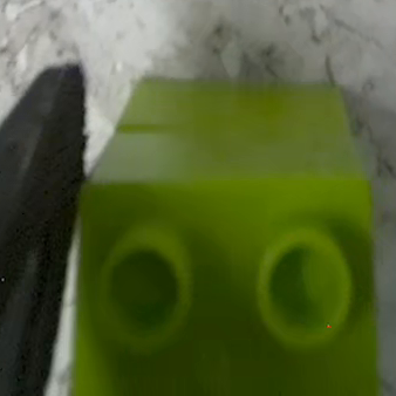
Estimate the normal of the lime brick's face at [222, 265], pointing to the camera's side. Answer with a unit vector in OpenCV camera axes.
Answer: x=-0.05, y=0.33, z=-0.94
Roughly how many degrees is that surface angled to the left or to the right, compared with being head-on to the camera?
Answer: left by 1 degree
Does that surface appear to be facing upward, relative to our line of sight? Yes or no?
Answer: no
